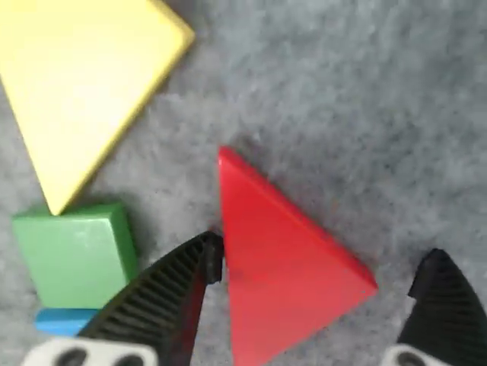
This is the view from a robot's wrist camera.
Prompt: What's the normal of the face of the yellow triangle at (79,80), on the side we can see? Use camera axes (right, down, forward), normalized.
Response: (-0.10, 0.45, -0.89)

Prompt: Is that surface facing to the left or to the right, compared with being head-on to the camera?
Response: to the left

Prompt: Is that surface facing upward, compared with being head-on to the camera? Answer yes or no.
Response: no

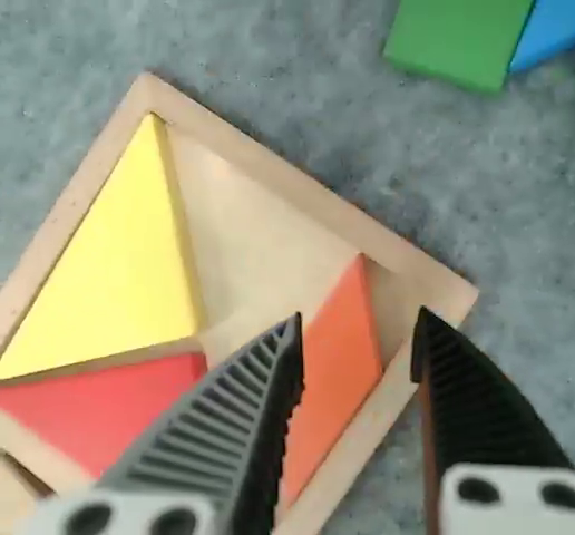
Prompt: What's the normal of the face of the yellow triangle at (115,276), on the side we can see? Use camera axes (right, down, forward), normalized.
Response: (-0.26, -0.07, -0.96)

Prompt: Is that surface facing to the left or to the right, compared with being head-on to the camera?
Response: to the left

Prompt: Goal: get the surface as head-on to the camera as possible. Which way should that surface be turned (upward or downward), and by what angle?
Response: turn it downward by 4 degrees

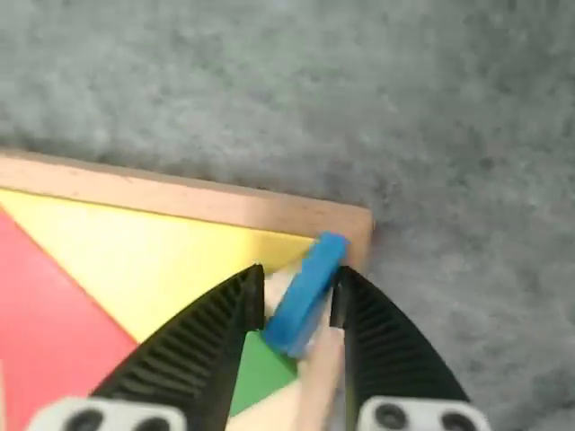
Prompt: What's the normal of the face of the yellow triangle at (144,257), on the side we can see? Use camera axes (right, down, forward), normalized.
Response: (-0.03, 0.30, -0.95)

